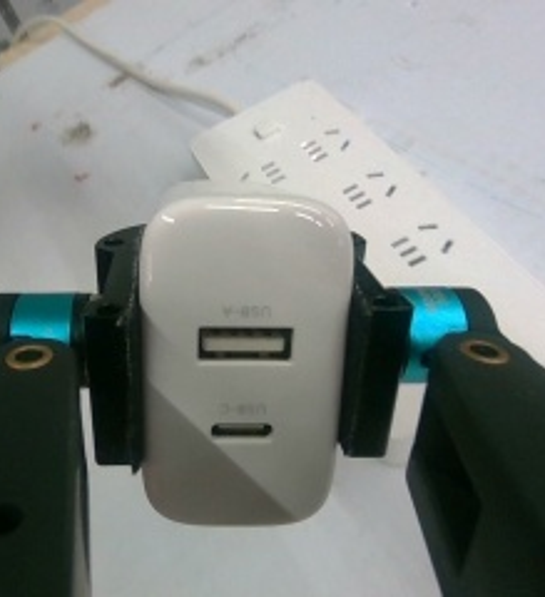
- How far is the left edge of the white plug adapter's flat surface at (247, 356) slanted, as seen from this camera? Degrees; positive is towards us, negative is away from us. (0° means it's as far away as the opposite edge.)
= 5
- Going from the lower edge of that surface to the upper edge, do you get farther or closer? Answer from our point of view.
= closer
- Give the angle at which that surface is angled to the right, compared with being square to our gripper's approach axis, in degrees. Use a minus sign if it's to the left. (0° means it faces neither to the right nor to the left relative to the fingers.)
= -3
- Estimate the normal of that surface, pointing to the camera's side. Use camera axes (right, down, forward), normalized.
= x=0.12, y=0.25, z=-0.96
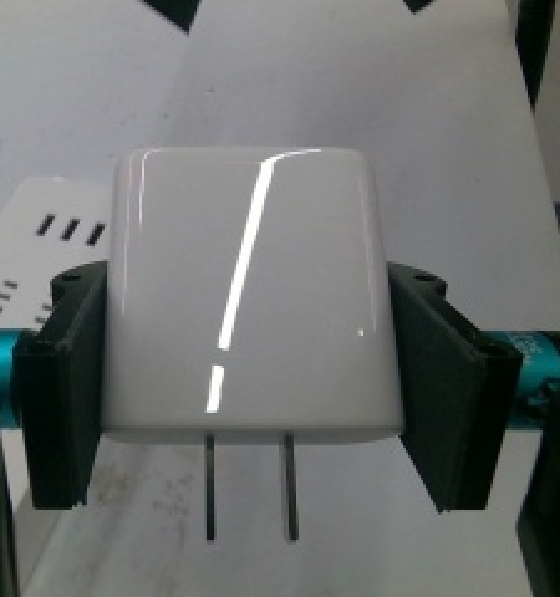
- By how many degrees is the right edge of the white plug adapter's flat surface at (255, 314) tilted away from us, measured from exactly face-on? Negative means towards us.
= 2
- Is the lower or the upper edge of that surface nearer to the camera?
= the lower edge
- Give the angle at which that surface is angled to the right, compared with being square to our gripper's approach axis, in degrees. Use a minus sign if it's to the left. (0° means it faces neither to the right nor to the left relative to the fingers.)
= -4
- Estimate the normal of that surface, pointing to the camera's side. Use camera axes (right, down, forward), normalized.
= x=0.09, y=-0.23, z=-0.97
